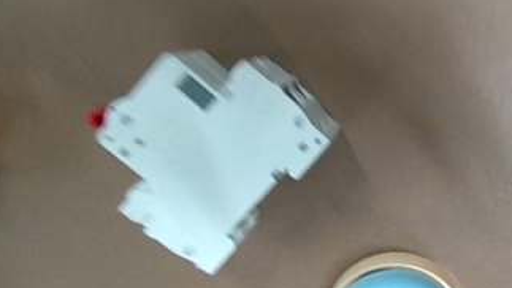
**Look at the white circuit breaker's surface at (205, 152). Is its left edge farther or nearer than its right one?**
farther

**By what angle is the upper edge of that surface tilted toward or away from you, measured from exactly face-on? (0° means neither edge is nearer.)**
12° toward

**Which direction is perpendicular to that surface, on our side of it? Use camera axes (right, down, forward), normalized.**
(-0.25, 0.19, -0.95)

